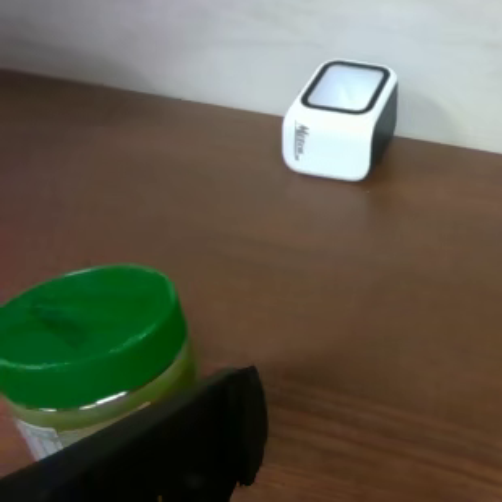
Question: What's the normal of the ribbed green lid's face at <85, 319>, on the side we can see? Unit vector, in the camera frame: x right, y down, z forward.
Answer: (-0.13, -0.83, -0.55)

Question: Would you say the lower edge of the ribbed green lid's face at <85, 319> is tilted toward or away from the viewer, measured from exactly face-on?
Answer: Toward the viewer

